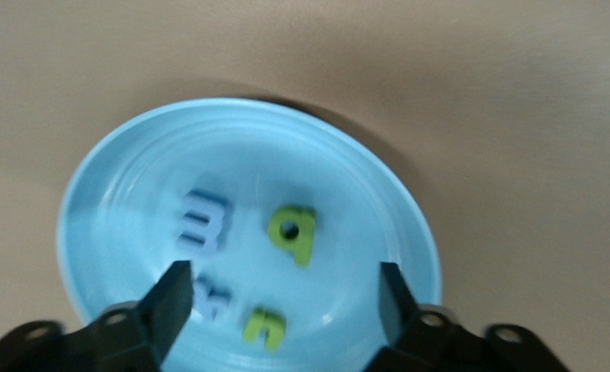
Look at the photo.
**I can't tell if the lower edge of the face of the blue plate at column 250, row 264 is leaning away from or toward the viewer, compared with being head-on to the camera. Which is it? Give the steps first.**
Normal (right, down, forward): (-0.11, 0.41, -0.90)
Result: away

